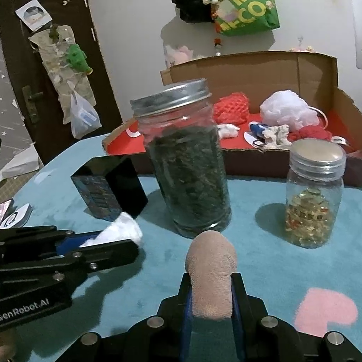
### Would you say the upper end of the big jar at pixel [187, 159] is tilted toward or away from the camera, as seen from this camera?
Toward the camera

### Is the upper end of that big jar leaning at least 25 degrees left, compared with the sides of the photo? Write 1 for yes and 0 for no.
0

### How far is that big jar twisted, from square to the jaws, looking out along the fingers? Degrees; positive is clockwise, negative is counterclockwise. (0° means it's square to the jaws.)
-11

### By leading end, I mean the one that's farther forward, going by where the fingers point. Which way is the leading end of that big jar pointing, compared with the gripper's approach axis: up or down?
Down

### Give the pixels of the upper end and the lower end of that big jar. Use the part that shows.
[169, 84] and [205, 234]

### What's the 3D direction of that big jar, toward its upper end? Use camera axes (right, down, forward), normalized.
(-0.24, -0.84, -0.50)

